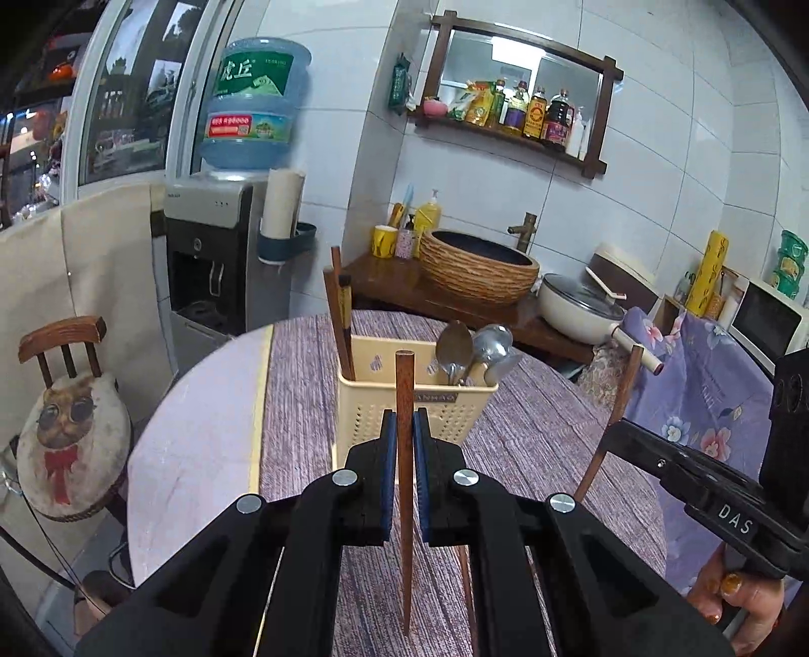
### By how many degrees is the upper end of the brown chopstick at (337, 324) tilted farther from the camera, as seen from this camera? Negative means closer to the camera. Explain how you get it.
Ends: upper (327, 266); lower (349, 381)
Axis, lower to upper (right, down, forward): [-0.04, -0.83, -0.56]
Result: -33

